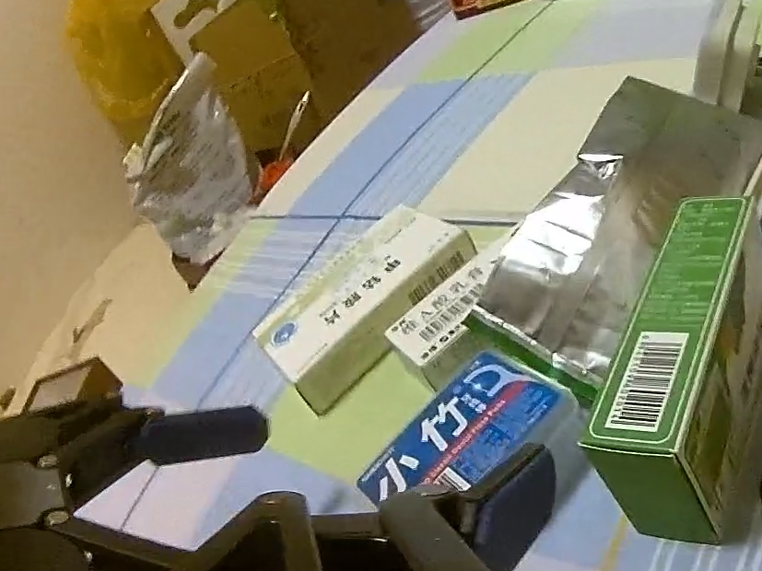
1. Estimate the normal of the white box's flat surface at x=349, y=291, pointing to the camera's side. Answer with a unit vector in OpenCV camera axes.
x=-0.47, y=-0.71, z=-0.52
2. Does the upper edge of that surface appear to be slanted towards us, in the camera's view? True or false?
False
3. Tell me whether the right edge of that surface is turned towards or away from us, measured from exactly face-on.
Towards us
